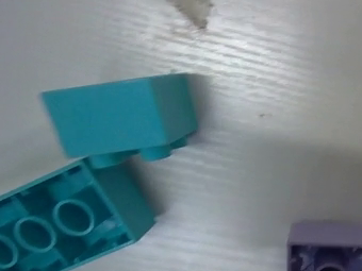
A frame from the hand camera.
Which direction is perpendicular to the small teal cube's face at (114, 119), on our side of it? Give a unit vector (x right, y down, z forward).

(-0.31, 0.16, -0.94)

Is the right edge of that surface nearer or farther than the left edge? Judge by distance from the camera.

nearer

